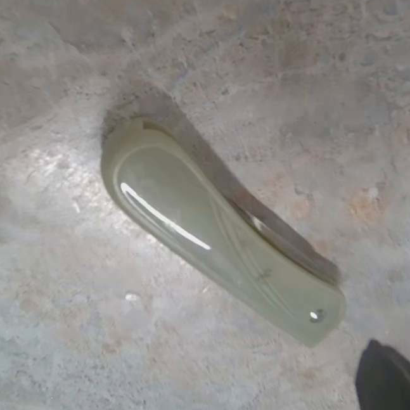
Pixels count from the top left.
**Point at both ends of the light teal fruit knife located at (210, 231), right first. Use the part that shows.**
(330, 337) and (106, 141)

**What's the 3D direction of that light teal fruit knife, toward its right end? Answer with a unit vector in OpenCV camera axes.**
x=0.67, y=0.55, z=0.50

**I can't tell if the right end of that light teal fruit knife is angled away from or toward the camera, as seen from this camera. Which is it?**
Away from the camera

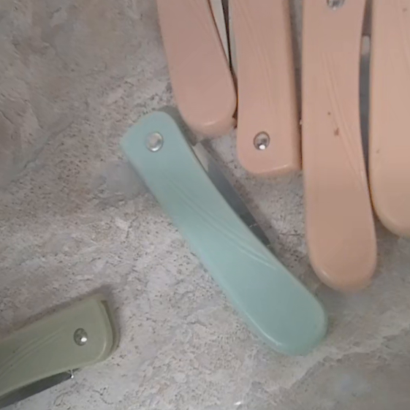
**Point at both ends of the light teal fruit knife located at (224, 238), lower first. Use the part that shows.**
(308, 353) and (138, 120)

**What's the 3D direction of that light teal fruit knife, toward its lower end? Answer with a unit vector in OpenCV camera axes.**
x=0.56, y=0.73, z=-0.39

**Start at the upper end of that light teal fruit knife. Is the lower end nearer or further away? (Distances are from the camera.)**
Nearer

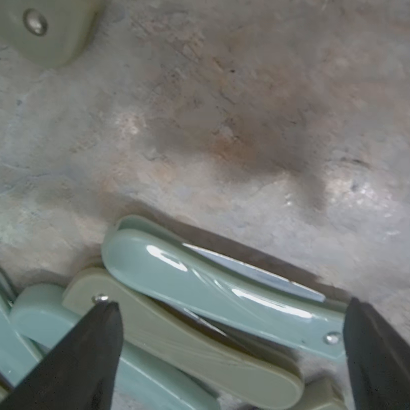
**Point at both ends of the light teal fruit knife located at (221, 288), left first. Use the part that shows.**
(103, 243) and (347, 337)

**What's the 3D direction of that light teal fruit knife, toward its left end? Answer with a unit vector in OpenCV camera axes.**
x=-0.89, y=-0.38, z=-0.26

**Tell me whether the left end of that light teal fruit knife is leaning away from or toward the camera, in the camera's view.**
Toward the camera

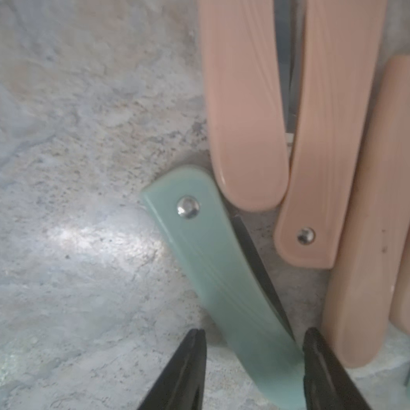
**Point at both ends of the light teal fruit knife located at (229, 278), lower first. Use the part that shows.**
(300, 409) and (170, 171)

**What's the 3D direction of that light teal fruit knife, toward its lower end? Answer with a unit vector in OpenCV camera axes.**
x=0.48, y=0.85, z=0.19

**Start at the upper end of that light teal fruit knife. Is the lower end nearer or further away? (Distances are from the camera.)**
Further away

